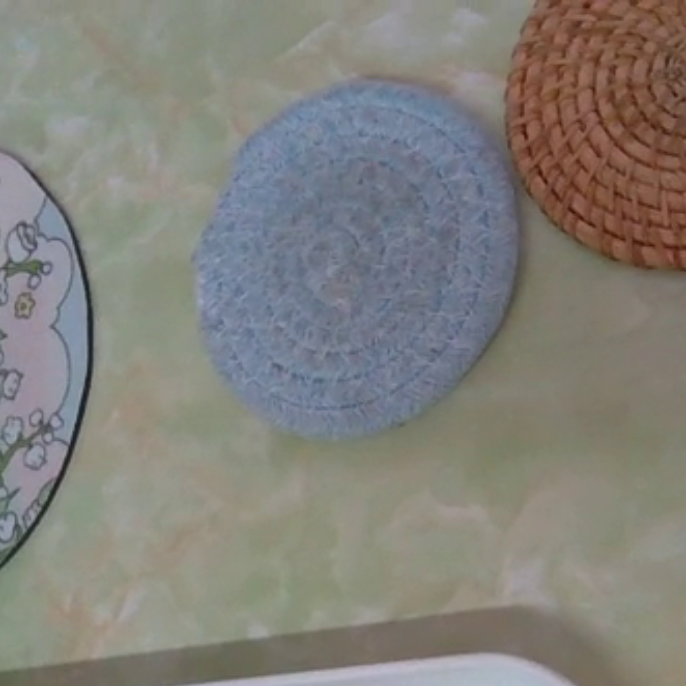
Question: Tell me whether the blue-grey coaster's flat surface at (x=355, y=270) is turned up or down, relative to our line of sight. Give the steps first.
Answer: Normal (right, down, forward): [-0.47, -0.29, -0.83]
Result: Up

